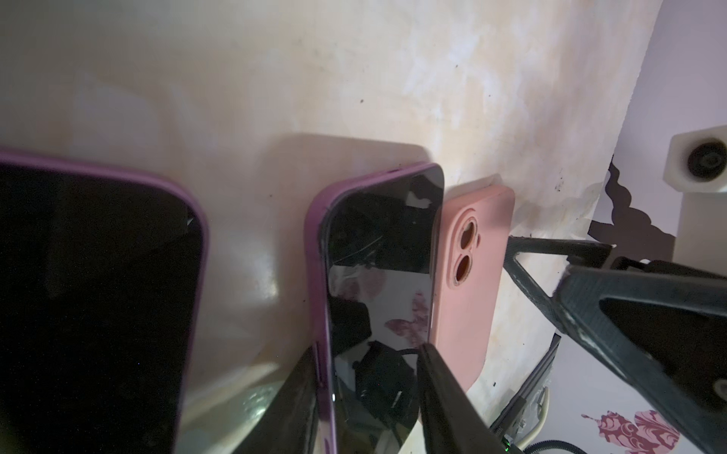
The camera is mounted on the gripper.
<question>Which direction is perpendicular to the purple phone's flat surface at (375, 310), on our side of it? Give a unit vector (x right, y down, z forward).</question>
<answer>(0.66, 0.19, -0.73)</answer>
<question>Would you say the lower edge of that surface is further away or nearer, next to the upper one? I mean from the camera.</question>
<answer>further away</answer>
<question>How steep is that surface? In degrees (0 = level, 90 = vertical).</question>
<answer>6°</answer>
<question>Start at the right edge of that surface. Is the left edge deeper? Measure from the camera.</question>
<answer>no</answer>
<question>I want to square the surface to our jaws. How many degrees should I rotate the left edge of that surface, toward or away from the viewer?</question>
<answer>turn it 41° away from the viewer</answer>
